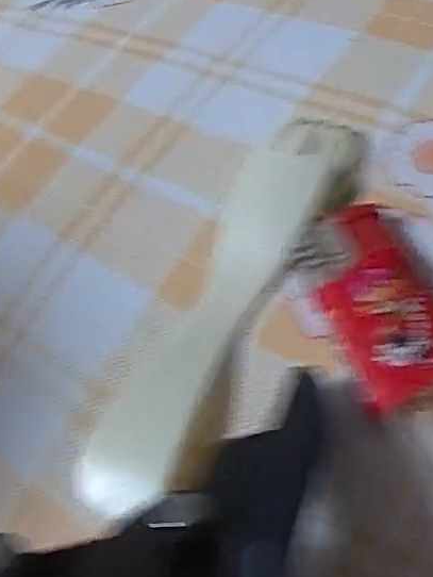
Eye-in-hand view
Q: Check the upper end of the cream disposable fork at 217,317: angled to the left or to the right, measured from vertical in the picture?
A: right
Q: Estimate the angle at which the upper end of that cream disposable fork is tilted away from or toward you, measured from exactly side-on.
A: 20 degrees away
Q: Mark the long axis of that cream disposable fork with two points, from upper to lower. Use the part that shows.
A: 331,116 and 116,522
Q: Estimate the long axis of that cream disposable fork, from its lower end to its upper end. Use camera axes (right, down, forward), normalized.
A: (0.46, -0.82, 0.34)
